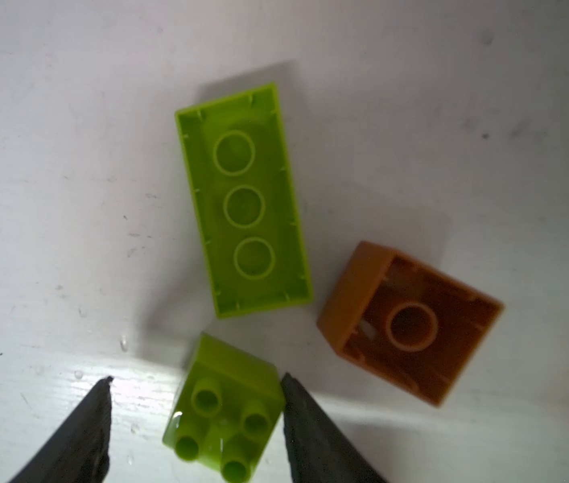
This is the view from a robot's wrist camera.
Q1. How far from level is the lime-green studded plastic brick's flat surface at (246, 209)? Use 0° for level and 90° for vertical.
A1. 0 degrees

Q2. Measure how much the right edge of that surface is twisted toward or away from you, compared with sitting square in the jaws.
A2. 7 degrees toward me

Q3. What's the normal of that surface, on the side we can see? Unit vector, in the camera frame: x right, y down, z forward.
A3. (0.19, 0.14, -0.97)

